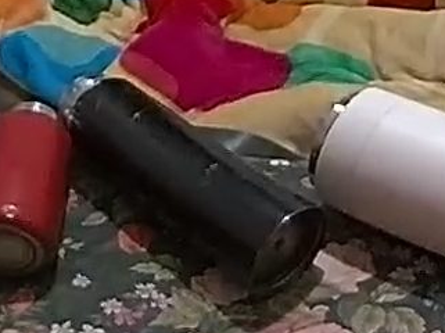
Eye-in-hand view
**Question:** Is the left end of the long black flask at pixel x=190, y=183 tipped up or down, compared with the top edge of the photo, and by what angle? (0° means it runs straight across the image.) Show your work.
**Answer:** Ends: left x=75, y=93; right x=309, y=266
Result: 37 degrees up

